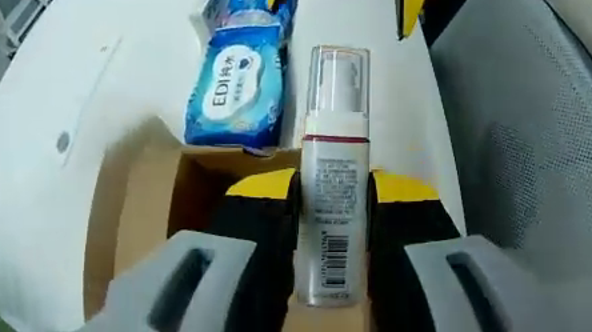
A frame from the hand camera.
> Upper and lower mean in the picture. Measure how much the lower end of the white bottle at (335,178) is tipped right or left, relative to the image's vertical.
left by 3°
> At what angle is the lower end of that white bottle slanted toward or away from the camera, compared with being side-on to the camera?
away by 3°
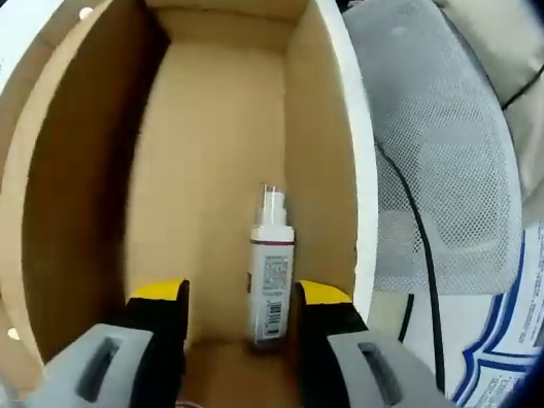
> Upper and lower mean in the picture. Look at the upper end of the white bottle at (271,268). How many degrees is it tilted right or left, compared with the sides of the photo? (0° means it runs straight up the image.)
right by 3°
